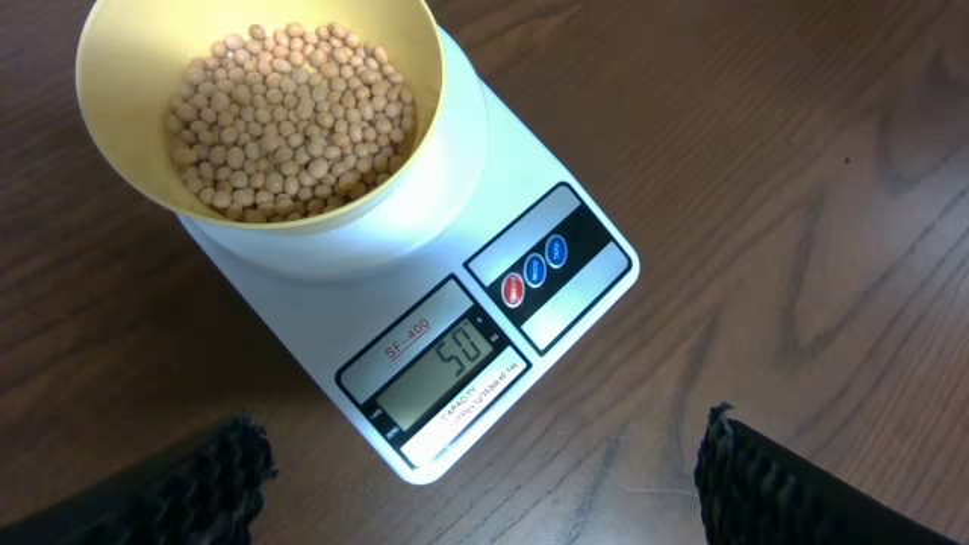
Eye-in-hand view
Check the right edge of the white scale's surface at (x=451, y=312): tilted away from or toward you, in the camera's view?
away from me
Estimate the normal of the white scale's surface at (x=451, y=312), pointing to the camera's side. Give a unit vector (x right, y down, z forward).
[0.22, -0.19, -0.96]
